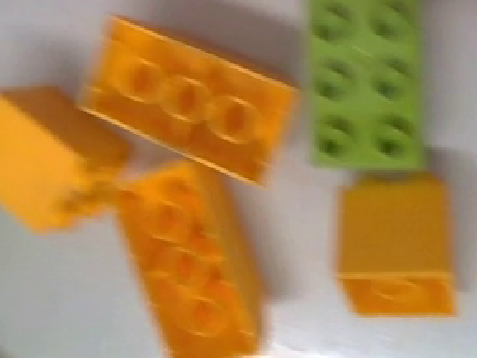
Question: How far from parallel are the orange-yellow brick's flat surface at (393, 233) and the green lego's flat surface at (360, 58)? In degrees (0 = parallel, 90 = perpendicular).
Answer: 44 degrees

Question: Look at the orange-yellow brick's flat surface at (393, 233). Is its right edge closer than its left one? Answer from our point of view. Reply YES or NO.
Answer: YES

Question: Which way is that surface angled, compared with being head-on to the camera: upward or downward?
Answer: Upward

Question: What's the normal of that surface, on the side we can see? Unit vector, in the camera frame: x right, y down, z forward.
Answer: x=-0.33, y=-0.54, z=-0.77

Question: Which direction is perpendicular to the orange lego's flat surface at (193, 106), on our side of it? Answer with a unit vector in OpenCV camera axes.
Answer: x=-0.36, y=0.17, z=-0.92

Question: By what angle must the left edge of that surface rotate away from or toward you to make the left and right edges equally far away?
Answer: Turn it toward me by 25 degrees

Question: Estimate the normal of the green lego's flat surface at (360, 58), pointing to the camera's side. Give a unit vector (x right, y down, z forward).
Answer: x=-0.30, y=0.19, z=-0.93

